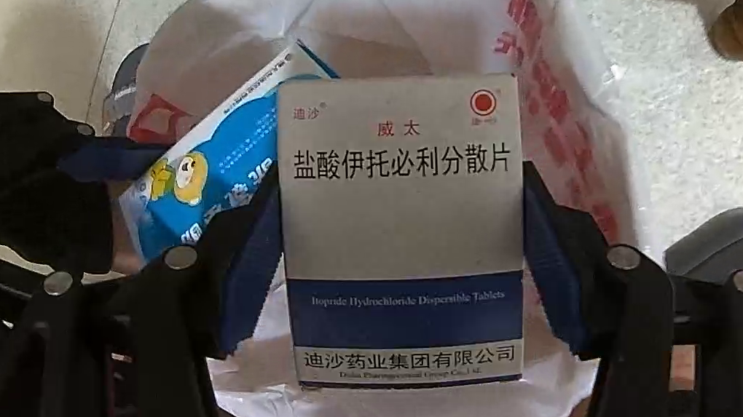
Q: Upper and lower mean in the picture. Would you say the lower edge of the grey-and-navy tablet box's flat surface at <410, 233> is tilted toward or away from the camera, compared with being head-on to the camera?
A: away from the camera
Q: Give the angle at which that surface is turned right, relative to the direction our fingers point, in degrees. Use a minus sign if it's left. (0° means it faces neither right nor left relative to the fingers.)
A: -1
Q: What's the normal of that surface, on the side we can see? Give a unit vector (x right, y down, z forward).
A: [-0.08, 0.11, -0.99]
